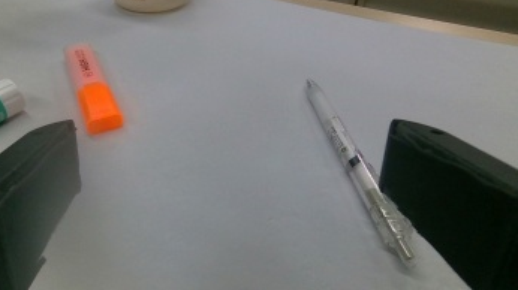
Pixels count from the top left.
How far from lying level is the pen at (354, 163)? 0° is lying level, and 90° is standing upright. 1°.
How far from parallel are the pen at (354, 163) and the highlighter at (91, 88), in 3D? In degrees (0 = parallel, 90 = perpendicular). 22°.
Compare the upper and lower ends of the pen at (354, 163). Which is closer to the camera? Lower.
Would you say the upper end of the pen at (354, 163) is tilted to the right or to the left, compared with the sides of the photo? Left.
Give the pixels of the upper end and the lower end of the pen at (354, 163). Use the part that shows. (306, 80) and (413, 264)
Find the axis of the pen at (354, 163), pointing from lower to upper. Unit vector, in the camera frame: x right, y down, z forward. [-0.20, -0.70, 0.69]
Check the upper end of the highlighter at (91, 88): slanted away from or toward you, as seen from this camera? Away.
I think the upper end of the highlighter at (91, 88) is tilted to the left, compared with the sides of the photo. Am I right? Yep.
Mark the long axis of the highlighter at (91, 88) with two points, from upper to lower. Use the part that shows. (74, 44) and (107, 130)
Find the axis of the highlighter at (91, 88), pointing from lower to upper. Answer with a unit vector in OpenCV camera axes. [-0.55, -0.62, 0.56]
